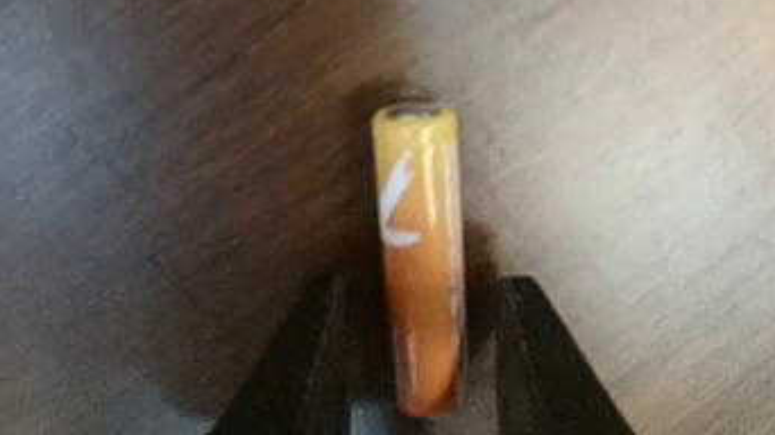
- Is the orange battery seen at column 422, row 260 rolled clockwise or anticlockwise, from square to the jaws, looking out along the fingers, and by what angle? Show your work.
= Ends: upper column 412, row 104; lower column 432, row 416
Axis, lower to upper (right, down, forward): (-0.06, -0.93, -0.36)
Fingers: (0.04, -0.73, 0.68)
Result: anticlockwise by 4 degrees
